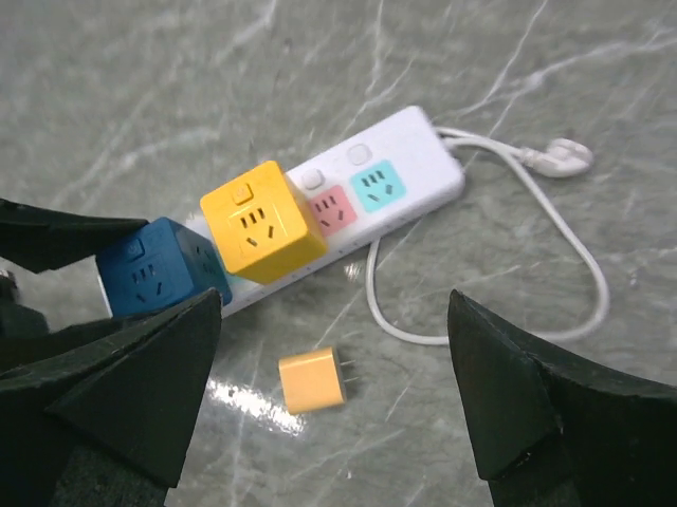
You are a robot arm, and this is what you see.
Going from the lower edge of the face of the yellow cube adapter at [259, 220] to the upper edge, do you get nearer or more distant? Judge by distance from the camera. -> more distant
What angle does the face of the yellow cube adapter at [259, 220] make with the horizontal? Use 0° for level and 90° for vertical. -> 3 deg
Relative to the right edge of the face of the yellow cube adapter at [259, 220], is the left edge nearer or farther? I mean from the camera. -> farther
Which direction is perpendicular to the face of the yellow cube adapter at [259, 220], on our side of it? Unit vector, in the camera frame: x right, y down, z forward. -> x=-0.18, y=-0.17, z=-0.97
